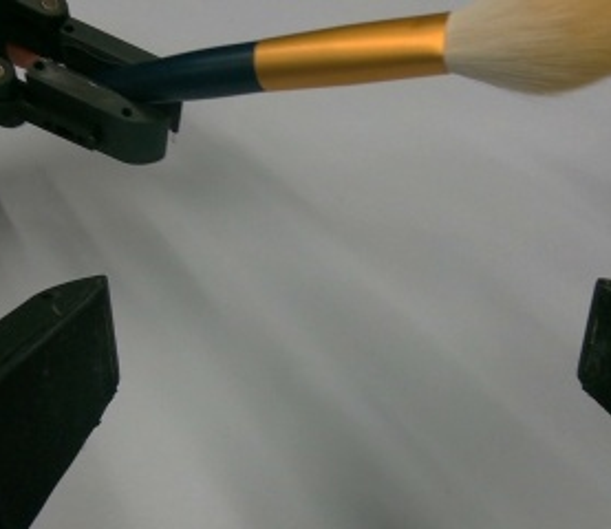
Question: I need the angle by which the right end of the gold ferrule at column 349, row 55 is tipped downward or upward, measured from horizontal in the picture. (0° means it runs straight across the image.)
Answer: upward by 10 degrees

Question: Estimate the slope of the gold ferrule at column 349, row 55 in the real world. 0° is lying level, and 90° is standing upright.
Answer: 10 degrees

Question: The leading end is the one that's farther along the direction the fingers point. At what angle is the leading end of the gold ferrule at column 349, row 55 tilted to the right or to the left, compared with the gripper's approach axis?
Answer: to the left by 69 degrees

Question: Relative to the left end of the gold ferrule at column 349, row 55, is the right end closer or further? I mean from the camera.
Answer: closer

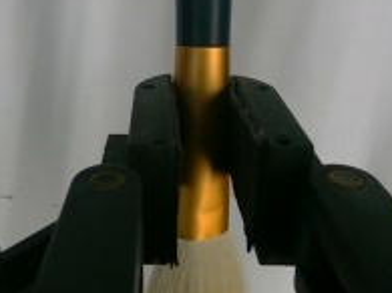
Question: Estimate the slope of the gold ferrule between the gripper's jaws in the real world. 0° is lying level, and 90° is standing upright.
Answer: 6 degrees

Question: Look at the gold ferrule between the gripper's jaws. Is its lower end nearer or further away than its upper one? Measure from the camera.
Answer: further away

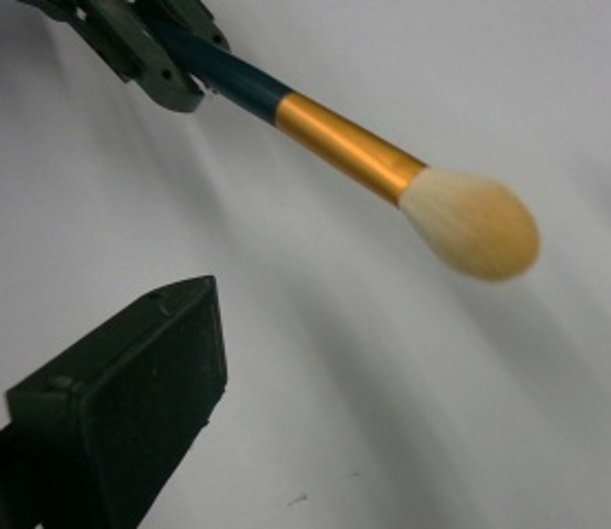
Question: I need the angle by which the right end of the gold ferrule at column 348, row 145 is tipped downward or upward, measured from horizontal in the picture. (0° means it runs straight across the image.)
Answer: downward by 32 degrees

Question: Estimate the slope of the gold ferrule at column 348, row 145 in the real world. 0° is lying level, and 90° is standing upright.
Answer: 0 degrees

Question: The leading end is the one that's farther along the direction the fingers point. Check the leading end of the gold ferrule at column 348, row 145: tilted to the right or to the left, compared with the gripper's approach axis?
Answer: to the left

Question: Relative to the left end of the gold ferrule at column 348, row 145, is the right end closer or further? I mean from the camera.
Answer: closer

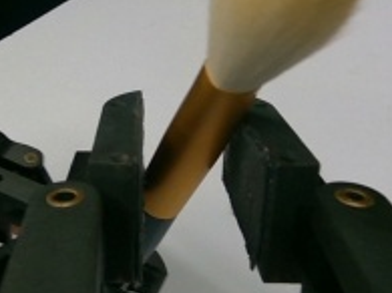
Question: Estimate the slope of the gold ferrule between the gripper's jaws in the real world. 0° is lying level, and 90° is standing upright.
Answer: 47 degrees

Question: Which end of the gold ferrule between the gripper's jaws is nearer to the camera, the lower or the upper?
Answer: the upper end

